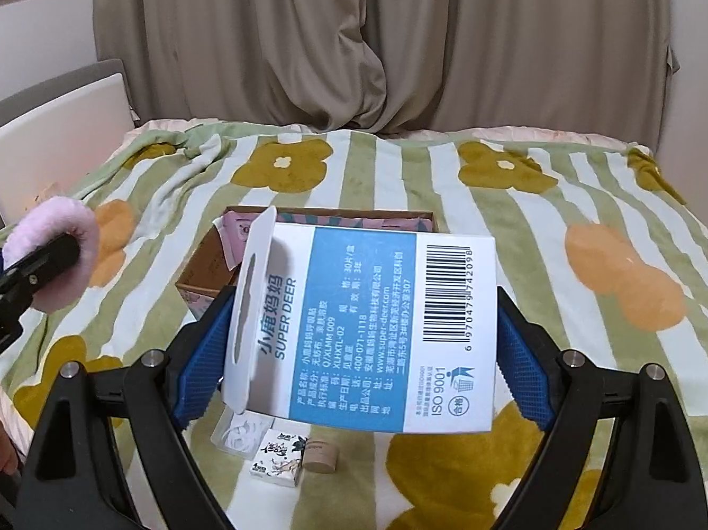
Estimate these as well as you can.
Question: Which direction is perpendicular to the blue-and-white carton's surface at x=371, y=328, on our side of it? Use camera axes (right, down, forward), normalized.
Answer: (-0.03, -0.28, -0.96)

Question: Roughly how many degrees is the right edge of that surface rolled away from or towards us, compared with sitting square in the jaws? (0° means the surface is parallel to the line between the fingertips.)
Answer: 1 deg towards us

